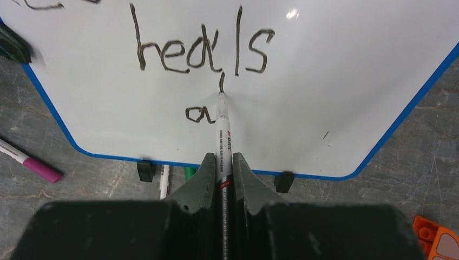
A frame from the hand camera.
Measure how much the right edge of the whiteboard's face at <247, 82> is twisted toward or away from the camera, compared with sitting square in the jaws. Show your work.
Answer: Normal (right, down, forward): x=-0.06, y=0.74, z=-0.67
Line between the fingertips: x=1.00, y=0.00, z=0.00
Result: 3 degrees toward
